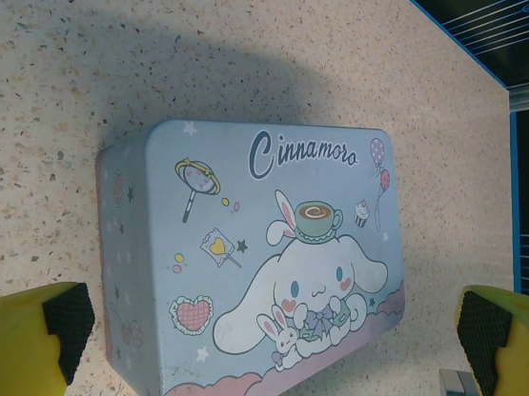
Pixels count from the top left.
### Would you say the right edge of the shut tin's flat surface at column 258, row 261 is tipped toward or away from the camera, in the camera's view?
Away.

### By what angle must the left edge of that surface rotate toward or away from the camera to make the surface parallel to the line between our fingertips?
Turn it 41° away from the camera.

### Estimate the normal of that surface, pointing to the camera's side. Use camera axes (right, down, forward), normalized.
[0.64, -0.01, -0.77]

